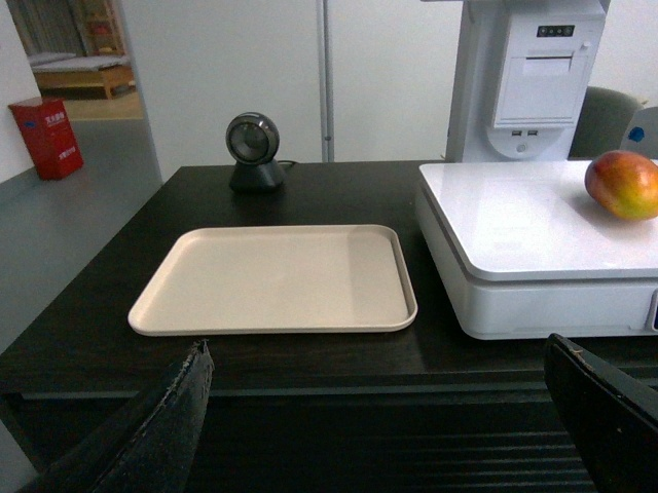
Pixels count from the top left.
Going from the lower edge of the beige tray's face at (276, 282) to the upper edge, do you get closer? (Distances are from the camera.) no
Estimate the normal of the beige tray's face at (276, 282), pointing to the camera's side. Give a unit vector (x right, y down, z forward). [-0.04, -0.86, -0.51]
